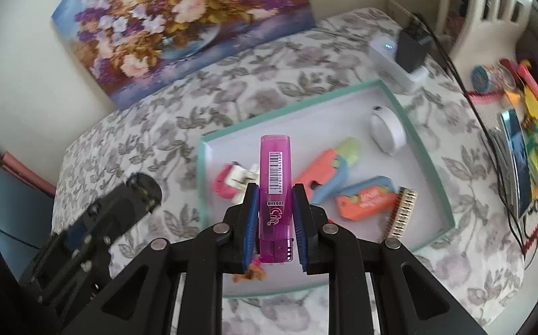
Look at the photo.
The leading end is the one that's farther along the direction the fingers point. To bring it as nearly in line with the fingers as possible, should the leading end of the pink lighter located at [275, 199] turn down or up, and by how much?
Turn it 50 degrees down.
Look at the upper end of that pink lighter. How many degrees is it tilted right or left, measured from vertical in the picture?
0 degrees.
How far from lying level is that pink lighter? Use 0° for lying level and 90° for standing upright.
5 degrees.
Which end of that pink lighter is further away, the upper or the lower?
Upper.
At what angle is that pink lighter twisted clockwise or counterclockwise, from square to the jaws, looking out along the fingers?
1 degree counterclockwise.
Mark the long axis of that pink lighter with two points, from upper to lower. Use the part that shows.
[274, 134] and [275, 263]
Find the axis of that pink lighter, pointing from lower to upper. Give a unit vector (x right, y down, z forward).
x=0.00, y=-0.96, z=0.28
